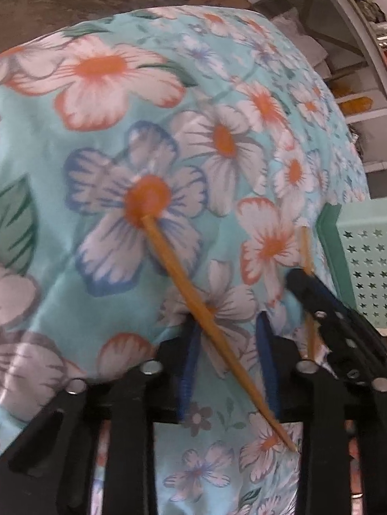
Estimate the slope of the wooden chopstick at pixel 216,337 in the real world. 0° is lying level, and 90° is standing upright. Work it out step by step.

Ends: lower 295,452; upper 145,215
Axis, upper to lower (right, down, forward): (0.44, 0.83, 0.35)
Up: (0.63, -0.03, -0.77)
Result: 1 degree

